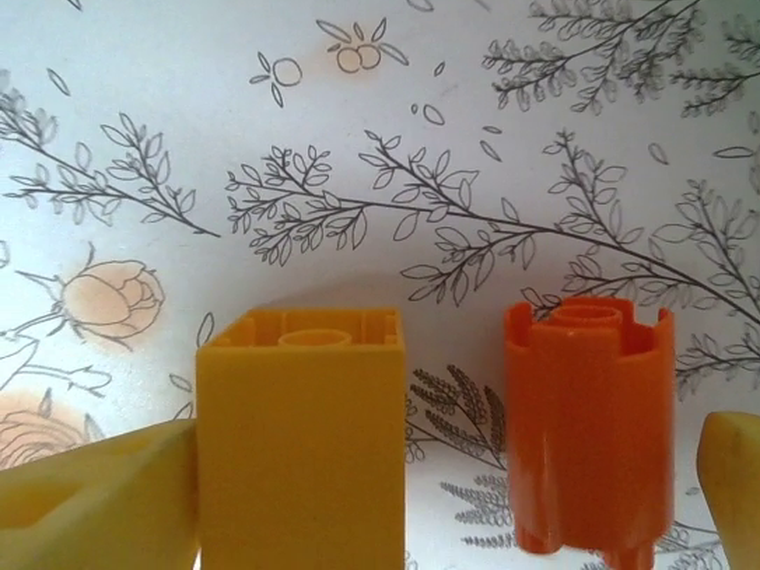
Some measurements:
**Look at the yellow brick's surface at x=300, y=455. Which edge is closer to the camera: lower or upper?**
upper

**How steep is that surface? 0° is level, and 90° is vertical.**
2°

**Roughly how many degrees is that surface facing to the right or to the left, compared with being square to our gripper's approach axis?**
right by 7°

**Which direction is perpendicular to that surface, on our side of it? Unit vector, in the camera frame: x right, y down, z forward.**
x=-0.02, y=0.11, z=-0.99

